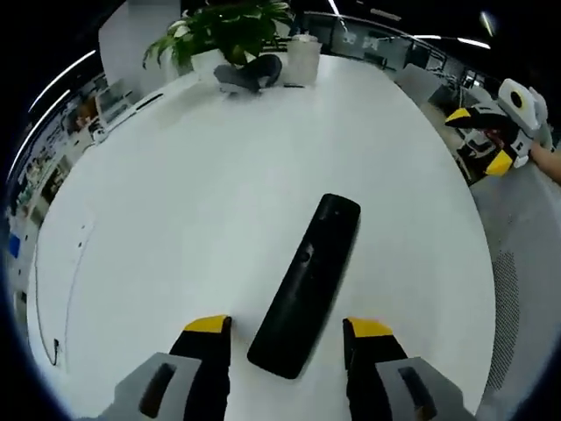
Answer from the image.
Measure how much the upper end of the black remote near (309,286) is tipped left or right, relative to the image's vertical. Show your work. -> Ends: upper (342,197); lower (270,372)
Result: 22 degrees right
